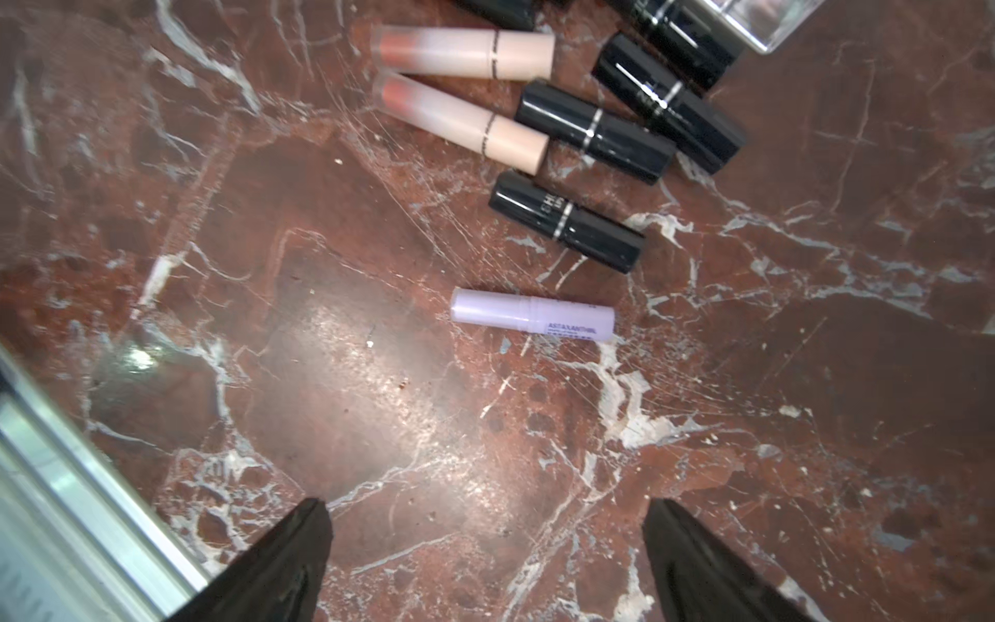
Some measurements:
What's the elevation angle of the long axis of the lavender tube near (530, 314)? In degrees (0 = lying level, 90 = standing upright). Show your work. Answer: Ends: right (613, 327); left (450, 303)
Axis, left to right (right, down, forward): (0.98, 0.13, -0.14)
Up: (-0.09, 0.05, -0.99)
Result: 3°
